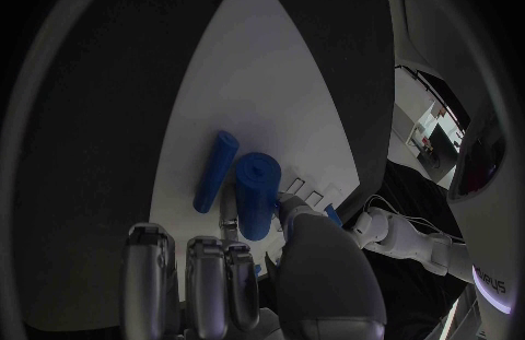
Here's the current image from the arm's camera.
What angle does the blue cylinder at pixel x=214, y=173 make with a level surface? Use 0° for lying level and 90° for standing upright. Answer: 0°
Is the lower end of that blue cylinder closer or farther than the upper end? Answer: farther
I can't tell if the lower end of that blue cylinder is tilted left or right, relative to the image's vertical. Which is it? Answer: left
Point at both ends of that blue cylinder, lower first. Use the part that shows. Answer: x=199, y=212 and x=231, y=135
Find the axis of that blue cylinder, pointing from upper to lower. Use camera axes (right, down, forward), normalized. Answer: (-0.56, 0.75, 0.35)
